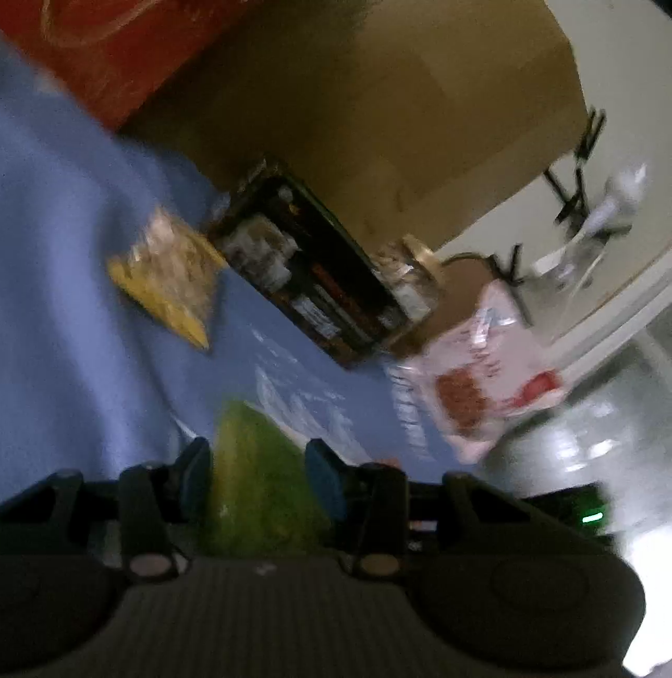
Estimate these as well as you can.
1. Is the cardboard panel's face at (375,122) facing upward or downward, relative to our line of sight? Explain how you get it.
Normal (right, down, forward): [0.20, 0.66, -0.73]
Result: Down
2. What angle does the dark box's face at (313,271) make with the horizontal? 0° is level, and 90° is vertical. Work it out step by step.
Normal (right, down, forward): [0.21, 0.56, -0.80]
Up: [0.80, -0.53, -0.28]
Result: 85°
